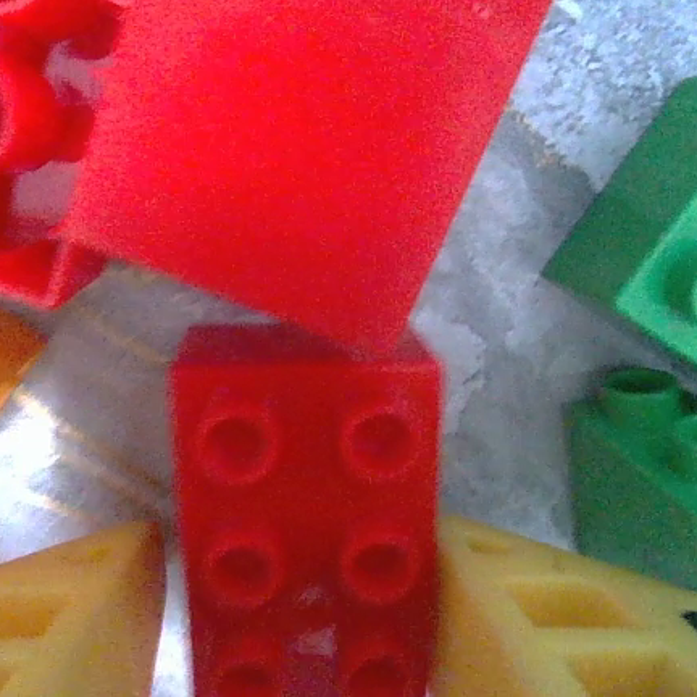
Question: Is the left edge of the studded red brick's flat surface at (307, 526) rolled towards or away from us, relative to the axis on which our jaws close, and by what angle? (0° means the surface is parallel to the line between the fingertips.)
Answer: Away from us by 1°

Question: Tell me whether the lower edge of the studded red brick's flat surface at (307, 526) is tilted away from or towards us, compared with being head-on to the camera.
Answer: Away from us

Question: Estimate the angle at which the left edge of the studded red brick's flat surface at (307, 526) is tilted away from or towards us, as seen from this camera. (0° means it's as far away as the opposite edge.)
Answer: Towards us by 1°

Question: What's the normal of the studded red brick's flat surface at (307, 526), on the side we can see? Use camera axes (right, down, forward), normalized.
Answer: [0.08, 0.26, -0.96]

